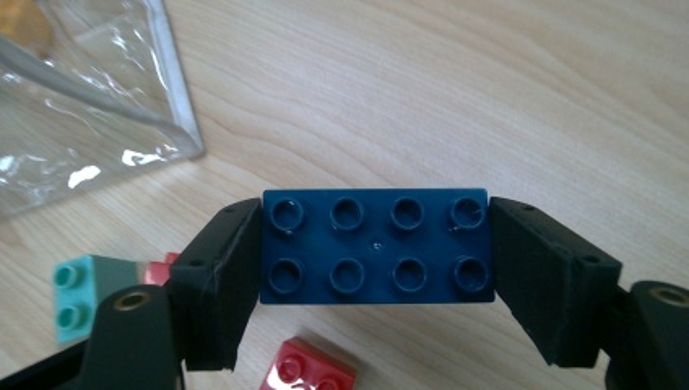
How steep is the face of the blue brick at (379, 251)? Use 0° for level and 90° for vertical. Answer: 7°
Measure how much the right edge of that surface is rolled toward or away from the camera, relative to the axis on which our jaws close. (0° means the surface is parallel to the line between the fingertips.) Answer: 2° toward the camera
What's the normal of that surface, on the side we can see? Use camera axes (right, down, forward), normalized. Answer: x=-0.03, y=-0.18, z=-0.98
